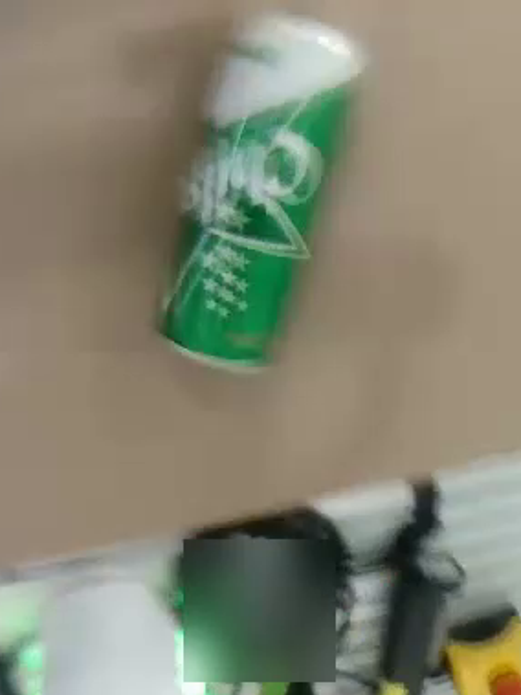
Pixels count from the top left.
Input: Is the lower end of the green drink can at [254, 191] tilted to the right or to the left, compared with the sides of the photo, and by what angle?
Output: to the left by 16 degrees
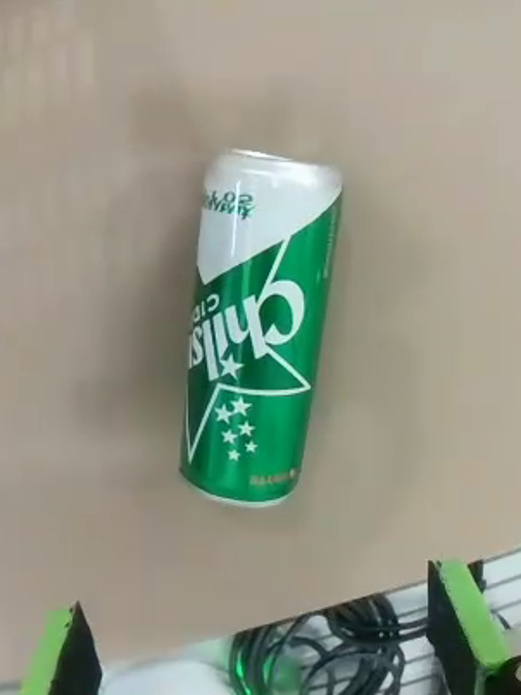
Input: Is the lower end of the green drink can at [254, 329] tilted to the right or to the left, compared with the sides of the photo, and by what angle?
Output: to the left by 7 degrees
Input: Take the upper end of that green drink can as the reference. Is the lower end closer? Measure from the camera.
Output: no
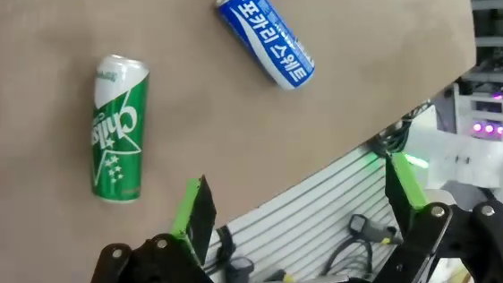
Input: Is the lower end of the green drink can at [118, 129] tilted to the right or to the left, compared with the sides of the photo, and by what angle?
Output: to the left by 4 degrees
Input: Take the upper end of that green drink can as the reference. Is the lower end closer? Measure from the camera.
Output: no
